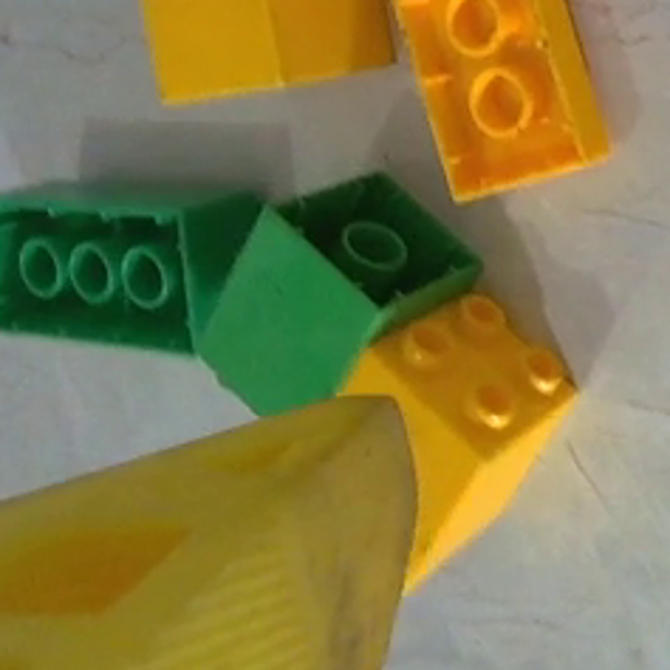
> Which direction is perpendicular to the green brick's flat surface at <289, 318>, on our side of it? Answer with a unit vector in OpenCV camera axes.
(-0.66, 0.32, -0.68)
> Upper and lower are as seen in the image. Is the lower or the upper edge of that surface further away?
Lower
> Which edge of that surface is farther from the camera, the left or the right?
Left
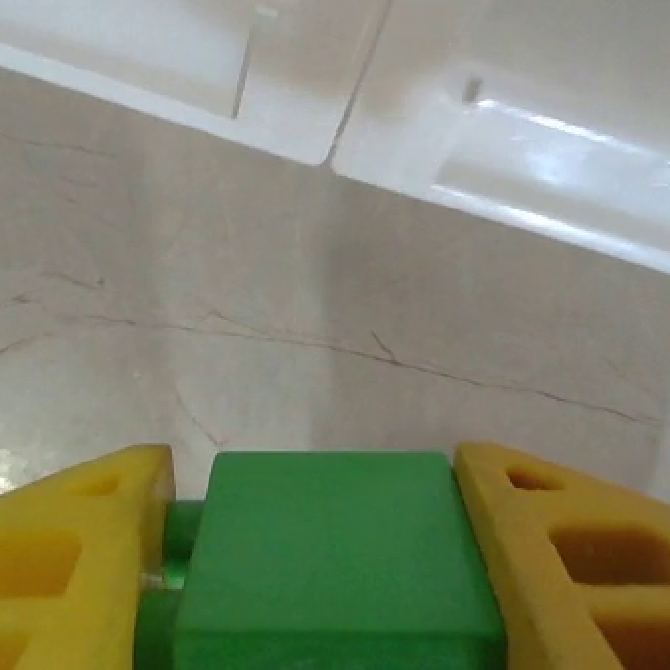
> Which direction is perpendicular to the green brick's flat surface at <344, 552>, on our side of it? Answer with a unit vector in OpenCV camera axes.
(0.04, -0.92, -0.40)
